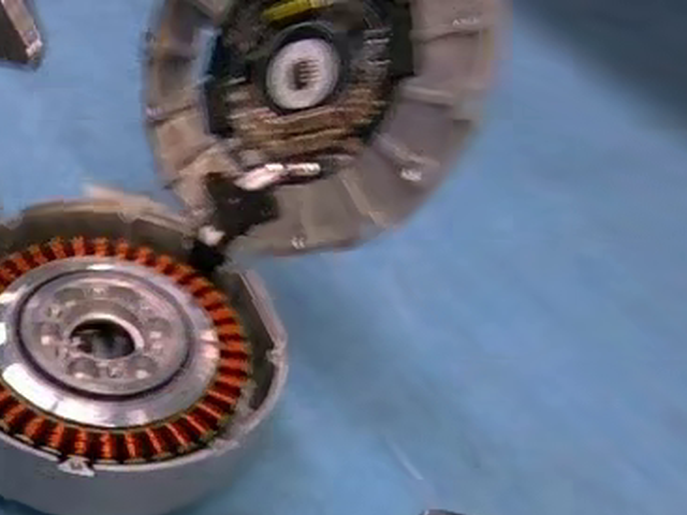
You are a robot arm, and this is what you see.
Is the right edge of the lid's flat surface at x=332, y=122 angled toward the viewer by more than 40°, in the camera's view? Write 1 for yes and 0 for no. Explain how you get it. Normal (right, down, forward): x=-0.33, y=0.17, z=-0.93
Result: 0
